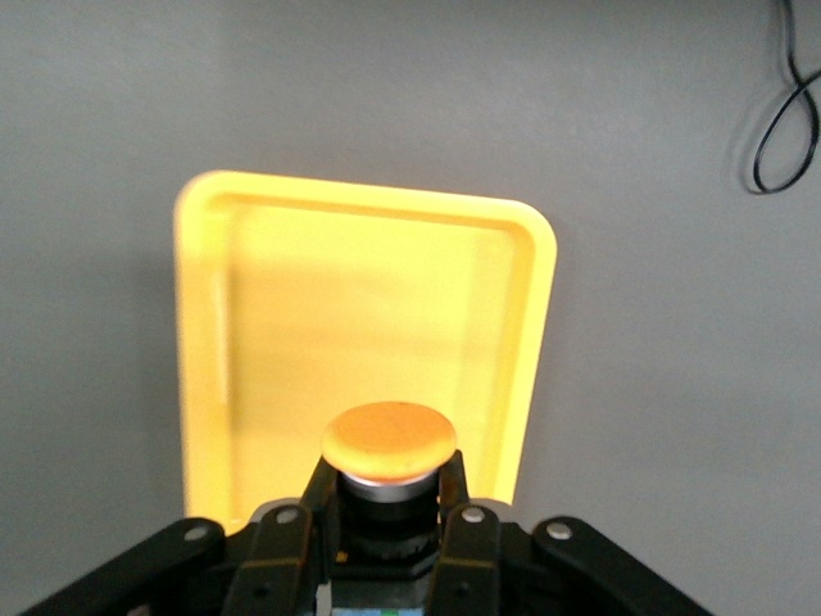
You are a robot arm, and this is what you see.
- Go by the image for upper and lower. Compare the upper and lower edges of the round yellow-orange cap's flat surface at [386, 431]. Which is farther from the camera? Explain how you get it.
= Normal (right, down, forward): x=-0.05, y=-0.94, z=-0.34
Result: upper
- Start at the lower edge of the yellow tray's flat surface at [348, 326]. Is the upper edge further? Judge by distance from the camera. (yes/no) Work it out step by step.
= Normal (right, down, forward): x=-0.01, y=0.27, z=-0.96
Result: no
